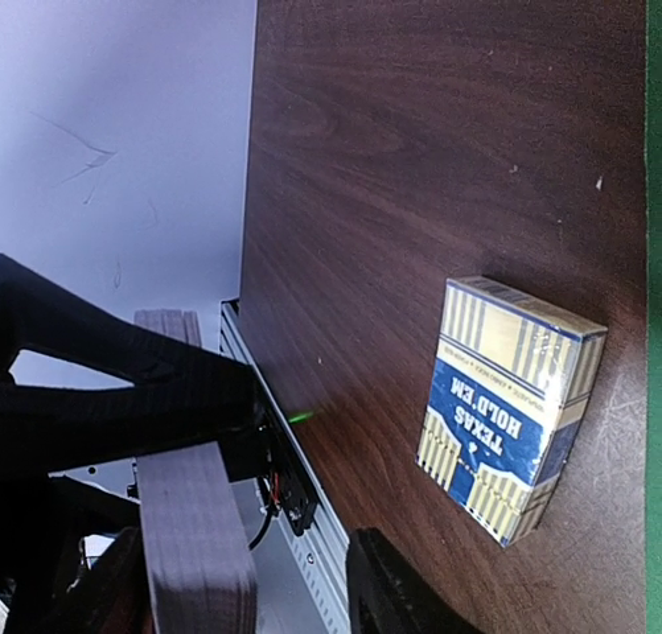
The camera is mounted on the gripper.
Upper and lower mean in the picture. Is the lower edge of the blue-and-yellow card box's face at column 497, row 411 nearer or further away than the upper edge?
Further away
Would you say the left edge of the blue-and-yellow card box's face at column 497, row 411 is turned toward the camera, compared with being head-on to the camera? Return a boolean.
False
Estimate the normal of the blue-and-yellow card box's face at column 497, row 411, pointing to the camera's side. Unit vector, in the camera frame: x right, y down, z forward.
x=-0.88, y=0.12, z=-0.45
